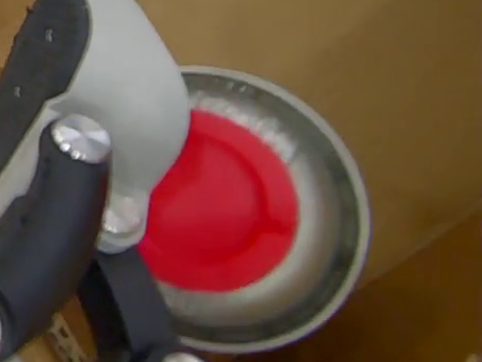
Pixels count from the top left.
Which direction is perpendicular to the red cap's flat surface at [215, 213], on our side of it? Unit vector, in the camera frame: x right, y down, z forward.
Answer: [0.05, 0.10, -0.99]
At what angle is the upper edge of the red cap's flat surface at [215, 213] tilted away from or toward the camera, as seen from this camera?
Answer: 8 degrees toward
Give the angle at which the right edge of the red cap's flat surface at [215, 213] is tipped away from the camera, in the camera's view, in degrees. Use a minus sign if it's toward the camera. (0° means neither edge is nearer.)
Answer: 1
